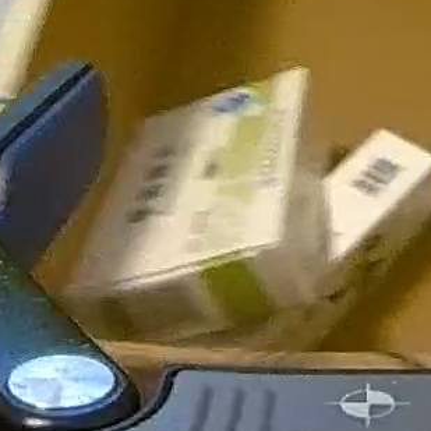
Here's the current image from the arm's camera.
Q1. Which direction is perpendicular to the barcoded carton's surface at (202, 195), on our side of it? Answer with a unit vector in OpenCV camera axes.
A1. x=-0.28, y=-0.81, z=-0.51

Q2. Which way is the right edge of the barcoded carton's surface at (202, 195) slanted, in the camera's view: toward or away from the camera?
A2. Toward.

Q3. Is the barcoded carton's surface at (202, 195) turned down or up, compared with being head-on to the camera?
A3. Up.

